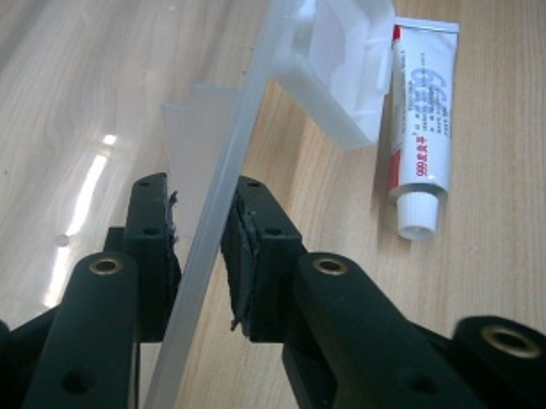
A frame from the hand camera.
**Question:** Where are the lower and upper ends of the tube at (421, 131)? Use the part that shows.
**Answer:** (414, 239) and (428, 12)

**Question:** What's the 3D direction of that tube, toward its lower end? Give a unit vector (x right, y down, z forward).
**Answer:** x=-0.20, y=0.84, z=-0.51

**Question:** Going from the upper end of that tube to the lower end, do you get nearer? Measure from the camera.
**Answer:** yes

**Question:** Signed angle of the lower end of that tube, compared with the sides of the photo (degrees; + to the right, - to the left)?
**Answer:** -4

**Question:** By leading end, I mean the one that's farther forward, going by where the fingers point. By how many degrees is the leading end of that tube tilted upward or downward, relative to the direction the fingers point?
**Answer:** 46° upward

